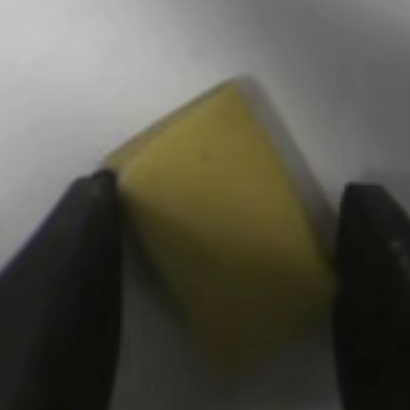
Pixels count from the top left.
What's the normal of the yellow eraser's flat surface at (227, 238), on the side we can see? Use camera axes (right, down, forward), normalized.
[0.01, 0.20, -0.98]
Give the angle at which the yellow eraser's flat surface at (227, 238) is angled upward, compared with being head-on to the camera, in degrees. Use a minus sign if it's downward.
-13
